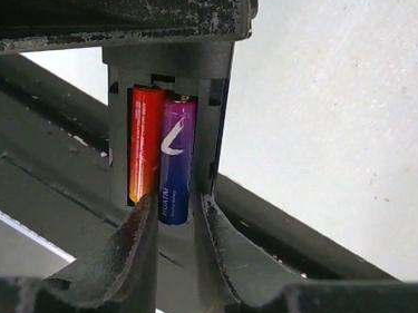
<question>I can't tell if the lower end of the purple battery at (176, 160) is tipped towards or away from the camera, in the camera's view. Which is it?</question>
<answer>away</answer>
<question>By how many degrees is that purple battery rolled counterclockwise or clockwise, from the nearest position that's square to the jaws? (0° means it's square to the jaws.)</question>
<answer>4° clockwise</answer>
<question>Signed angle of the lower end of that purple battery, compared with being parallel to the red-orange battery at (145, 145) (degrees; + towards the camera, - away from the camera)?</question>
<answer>4</answer>
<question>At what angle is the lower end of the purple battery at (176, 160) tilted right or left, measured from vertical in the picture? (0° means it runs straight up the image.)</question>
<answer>3° left</answer>
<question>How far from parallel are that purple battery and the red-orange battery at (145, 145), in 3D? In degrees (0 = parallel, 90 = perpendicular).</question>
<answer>4°</answer>
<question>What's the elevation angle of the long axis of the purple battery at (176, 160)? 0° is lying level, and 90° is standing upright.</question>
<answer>1°</answer>
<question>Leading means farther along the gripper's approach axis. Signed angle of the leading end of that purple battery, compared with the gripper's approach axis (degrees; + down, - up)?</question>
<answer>-60</answer>
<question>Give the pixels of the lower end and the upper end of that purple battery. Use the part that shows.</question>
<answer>(173, 224) and (180, 97)</answer>
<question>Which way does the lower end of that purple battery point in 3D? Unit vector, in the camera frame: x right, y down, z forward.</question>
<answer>x=-0.08, y=0.93, z=0.37</answer>
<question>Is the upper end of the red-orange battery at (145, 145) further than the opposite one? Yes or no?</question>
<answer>no</answer>
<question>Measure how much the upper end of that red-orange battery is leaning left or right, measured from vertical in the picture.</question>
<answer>3° right</answer>
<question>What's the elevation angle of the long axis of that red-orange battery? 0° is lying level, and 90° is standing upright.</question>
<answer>5°</answer>
